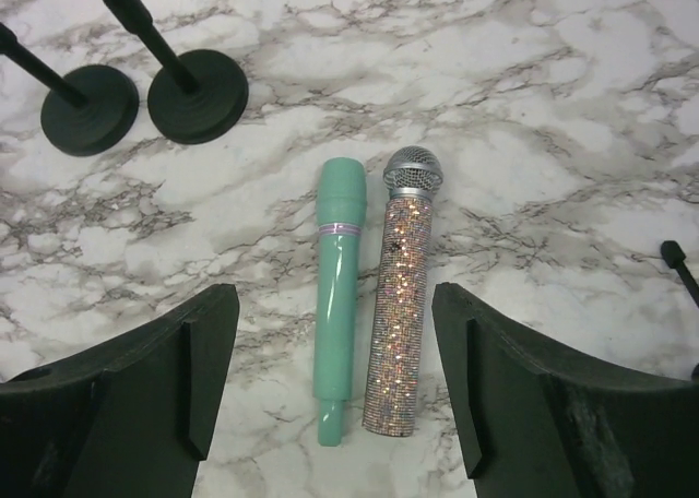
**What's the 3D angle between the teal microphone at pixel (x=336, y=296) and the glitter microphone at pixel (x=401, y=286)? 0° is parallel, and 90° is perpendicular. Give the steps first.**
Ends: lower (x=328, y=446); upper (x=343, y=157)
Axis, upper to lower (right, down, forward): x=-0.05, y=0.98, z=-0.17
Other ends: upper (x=413, y=146); lower (x=387, y=435)
Other axis, lower to upper: x=0.11, y=-0.98, z=0.16
Result: 4 degrees

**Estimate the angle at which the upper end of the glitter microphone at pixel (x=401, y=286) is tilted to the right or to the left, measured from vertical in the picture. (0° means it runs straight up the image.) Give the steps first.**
Ends: upper (x=413, y=146); lower (x=387, y=435)
Result: To the right by 5 degrees

